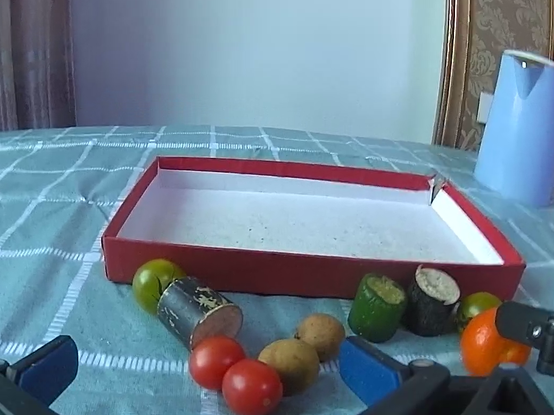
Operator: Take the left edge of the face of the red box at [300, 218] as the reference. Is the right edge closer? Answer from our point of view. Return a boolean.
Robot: false
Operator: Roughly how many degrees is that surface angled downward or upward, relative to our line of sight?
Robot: up by 65 degrees
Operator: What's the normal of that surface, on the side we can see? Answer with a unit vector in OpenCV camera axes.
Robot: (0.11, -0.91, -0.41)
